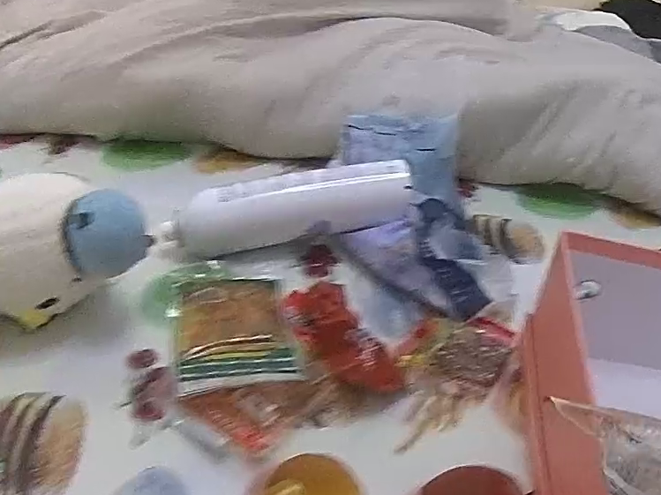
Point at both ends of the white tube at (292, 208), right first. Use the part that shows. (414, 188) and (173, 234)
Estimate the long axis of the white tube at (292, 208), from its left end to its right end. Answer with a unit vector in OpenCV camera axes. (0.98, -0.16, 0.13)
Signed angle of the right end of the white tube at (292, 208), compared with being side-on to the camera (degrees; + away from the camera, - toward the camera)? 5
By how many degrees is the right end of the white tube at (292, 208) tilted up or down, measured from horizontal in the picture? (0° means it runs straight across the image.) up by 11°
